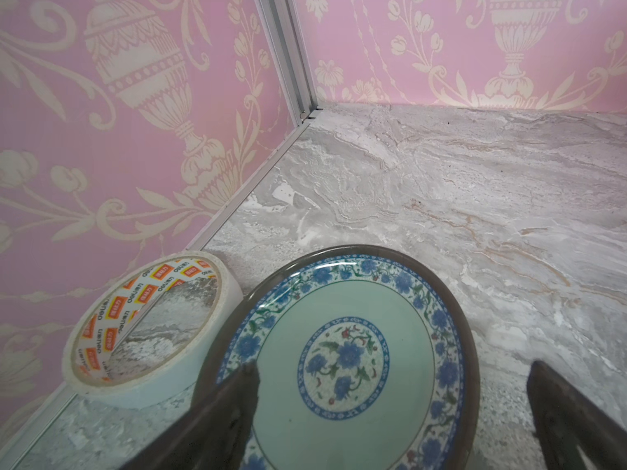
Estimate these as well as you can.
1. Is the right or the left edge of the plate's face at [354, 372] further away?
The left edge.
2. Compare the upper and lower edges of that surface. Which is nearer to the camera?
The lower edge.
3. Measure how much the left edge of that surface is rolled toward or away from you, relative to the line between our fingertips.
Away from me by 5 degrees.
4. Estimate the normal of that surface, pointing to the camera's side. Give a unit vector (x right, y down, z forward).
[-0.28, -0.67, -0.69]
